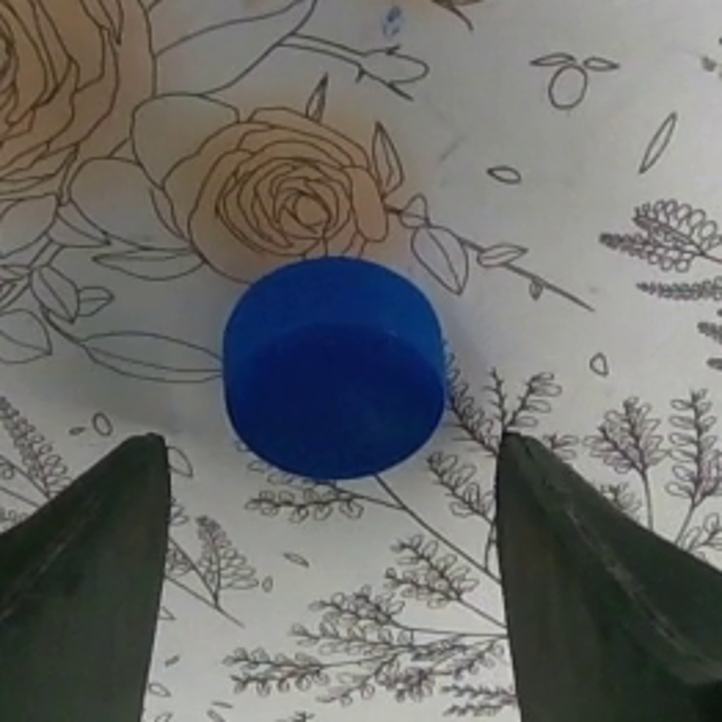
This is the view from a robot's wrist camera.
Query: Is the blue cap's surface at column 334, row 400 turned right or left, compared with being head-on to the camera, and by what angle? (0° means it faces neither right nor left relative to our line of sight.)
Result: 4° right
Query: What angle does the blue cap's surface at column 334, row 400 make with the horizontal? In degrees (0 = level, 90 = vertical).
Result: 6°
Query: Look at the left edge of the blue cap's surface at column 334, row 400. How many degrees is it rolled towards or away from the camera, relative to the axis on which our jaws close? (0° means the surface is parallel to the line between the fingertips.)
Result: 3° towards
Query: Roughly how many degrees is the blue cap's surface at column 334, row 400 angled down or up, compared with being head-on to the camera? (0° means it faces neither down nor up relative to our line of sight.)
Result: 37° down
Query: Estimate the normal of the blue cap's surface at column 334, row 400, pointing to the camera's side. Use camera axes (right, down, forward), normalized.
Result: [0.07, 0.57, -0.82]
